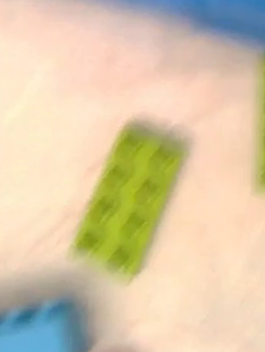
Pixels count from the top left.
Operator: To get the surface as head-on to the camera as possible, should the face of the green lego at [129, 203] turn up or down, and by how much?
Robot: Turn it 1° down
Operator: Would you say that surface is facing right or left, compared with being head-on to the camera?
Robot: Left
